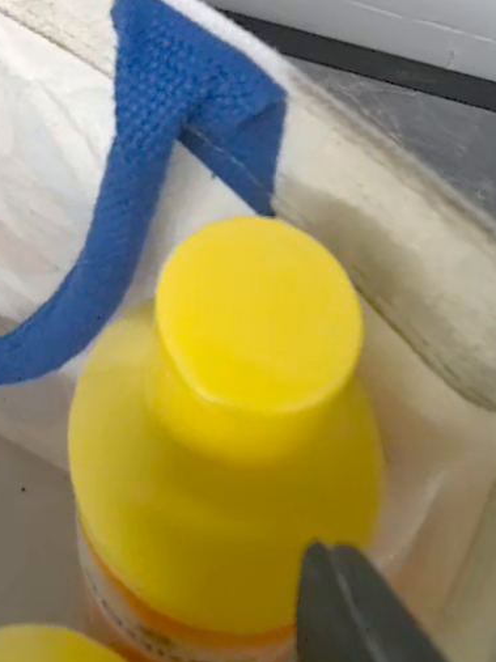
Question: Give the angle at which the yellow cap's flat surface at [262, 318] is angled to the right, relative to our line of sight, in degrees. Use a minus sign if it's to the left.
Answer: 9

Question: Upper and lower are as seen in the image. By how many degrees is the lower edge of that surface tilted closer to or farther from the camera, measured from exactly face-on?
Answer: 25° closer to the camera

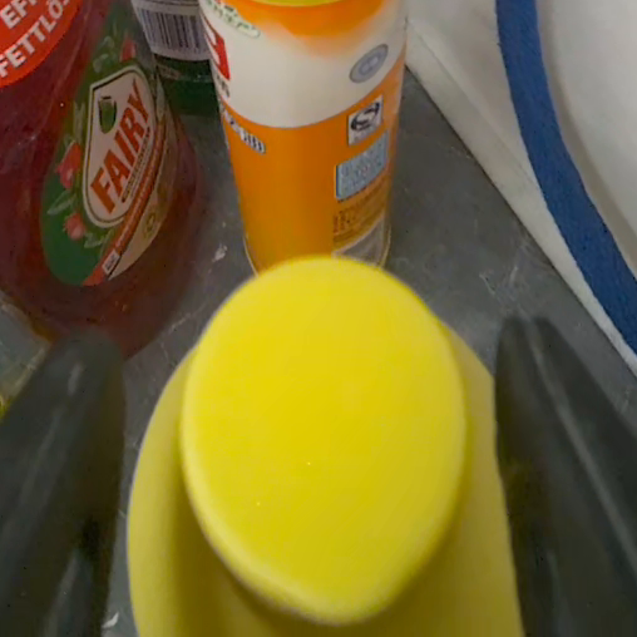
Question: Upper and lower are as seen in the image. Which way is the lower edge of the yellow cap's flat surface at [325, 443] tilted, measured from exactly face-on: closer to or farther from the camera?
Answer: closer to the camera

